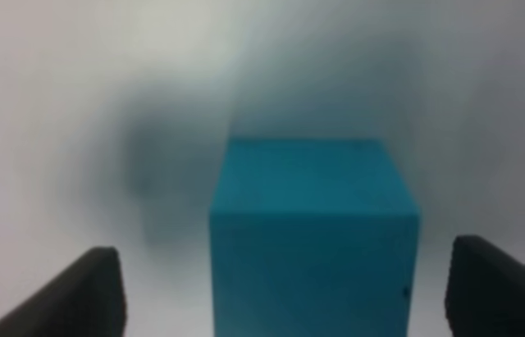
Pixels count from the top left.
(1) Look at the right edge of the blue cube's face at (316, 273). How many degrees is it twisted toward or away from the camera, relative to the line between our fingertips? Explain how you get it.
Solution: Normal (right, down, forward): [-0.03, 0.30, -0.95]
Line between the fingertips: [1.00, -0.01, 0.00]
Result: 2 degrees toward the camera.
